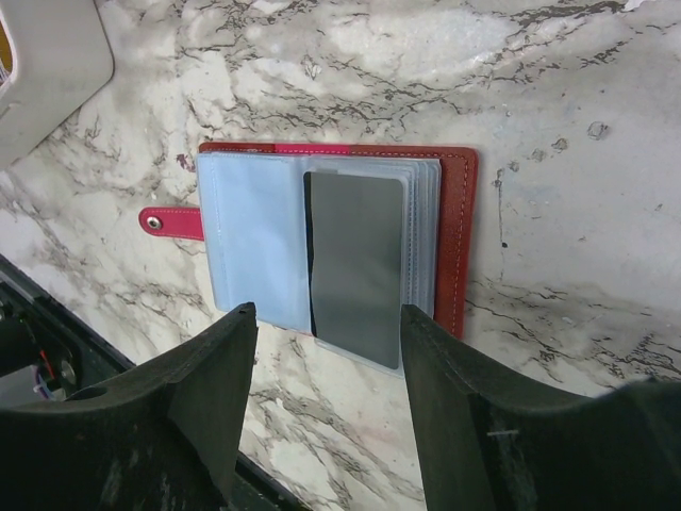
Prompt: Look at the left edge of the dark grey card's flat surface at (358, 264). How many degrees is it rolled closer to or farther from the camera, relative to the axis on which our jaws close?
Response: farther by 37°

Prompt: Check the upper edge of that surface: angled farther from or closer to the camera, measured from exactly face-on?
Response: closer

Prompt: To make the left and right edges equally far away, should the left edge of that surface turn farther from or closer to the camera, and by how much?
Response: turn it closer to the camera by 37°

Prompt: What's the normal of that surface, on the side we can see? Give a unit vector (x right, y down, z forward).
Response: (-0.61, 0.26, -0.75)

